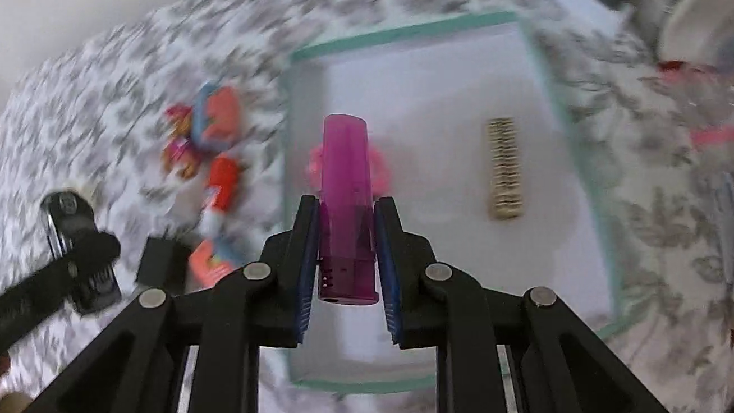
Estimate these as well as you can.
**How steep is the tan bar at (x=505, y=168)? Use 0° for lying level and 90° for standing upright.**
1 deg

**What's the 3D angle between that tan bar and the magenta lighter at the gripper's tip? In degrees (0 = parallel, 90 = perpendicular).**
8 deg

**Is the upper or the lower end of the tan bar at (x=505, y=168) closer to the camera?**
the lower end

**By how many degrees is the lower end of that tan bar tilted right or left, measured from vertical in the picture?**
3 deg right

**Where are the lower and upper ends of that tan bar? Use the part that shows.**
(x=506, y=220) and (x=500, y=117)

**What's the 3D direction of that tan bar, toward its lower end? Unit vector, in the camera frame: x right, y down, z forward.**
x=-0.12, y=0.96, z=-0.27

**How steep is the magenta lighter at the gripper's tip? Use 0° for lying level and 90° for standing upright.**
6 deg

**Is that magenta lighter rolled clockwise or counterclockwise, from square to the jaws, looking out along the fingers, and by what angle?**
2 deg clockwise

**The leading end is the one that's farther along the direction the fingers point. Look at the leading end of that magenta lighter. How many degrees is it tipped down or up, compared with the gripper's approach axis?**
48 deg up

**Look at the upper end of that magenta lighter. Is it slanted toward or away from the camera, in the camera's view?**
away from the camera

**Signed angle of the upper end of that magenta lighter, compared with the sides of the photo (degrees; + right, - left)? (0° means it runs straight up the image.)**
1

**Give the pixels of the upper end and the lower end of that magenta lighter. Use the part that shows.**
(x=349, y=114) and (x=345, y=305)

